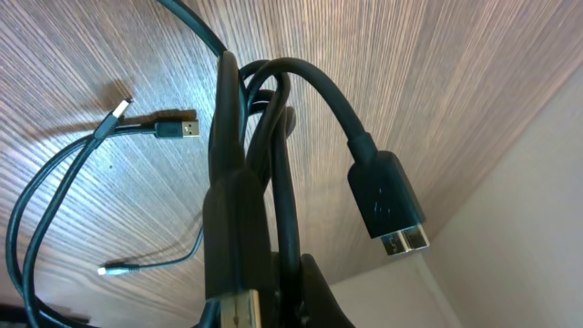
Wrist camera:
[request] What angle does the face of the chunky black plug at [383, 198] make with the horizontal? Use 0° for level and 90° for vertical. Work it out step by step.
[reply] Normal (right, down, forward): (-0.58, 0.09, -0.81)
Up: (0.30, 0.77, -0.57)
Result: 69°
